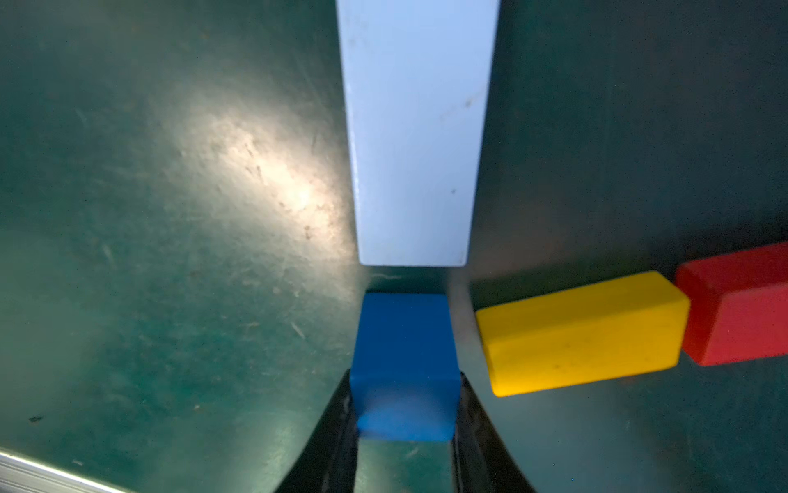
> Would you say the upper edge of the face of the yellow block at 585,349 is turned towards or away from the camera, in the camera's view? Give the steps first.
Normal (right, down, forward): x=-0.03, y=0.38, z=-0.93
Result: Towards.
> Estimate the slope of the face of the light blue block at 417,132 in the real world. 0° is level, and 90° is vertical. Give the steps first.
Normal (right, down, forward): x=-0.05, y=0.49, z=-0.87
Up: x=-0.02, y=0.51, z=-0.86
Result: 2°.
